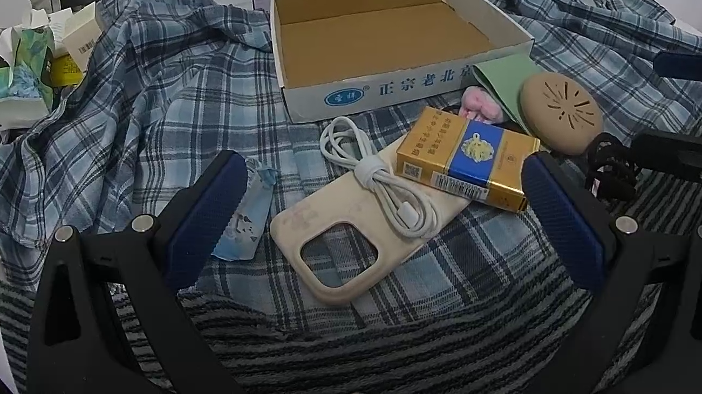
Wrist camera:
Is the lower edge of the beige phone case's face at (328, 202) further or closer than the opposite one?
closer
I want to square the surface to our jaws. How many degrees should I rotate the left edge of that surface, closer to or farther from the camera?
turn it closer to the camera by 5°
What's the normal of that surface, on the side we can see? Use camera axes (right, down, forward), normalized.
x=-0.14, y=-0.56, z=-0.81
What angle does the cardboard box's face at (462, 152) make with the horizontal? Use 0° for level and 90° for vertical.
5°
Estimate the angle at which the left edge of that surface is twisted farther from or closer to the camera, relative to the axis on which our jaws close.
closer to the camera by 2°
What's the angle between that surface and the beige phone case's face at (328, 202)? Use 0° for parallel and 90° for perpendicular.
7°
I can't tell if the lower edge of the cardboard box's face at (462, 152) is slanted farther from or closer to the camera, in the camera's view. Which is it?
closer to the camera
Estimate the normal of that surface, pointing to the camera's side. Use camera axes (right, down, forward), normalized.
x=-0.02, y=-0.58, z=-0.82
